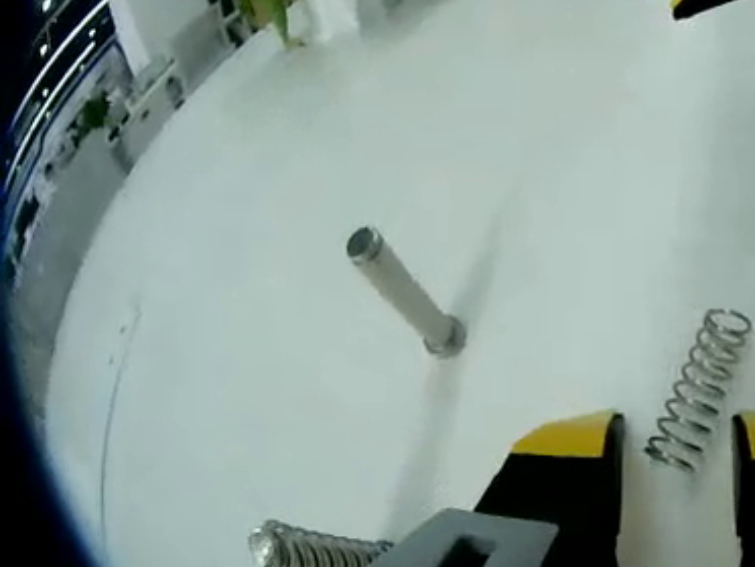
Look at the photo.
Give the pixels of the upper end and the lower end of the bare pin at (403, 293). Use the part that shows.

(353, 232) and (458, 351)

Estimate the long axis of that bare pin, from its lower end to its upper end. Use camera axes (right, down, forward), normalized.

[-0.53, -0.54, -0.66]

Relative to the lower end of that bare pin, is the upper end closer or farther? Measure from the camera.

Closer

